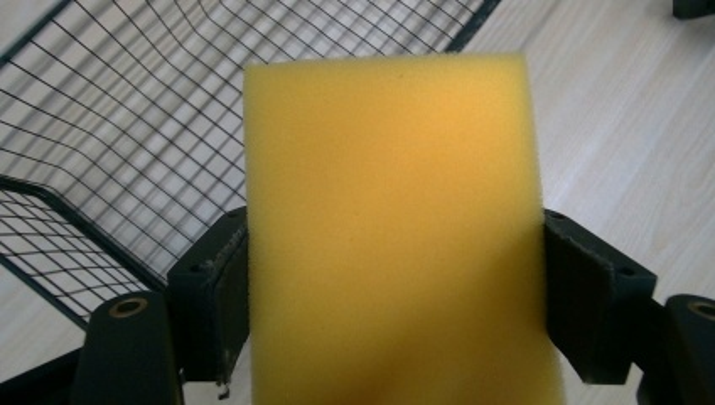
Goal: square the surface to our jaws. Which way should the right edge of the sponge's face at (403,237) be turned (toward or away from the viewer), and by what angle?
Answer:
Turn it 2 degrees toward the viewer
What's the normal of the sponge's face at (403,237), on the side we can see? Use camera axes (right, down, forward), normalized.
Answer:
(0.04, -0.06, -1.00)
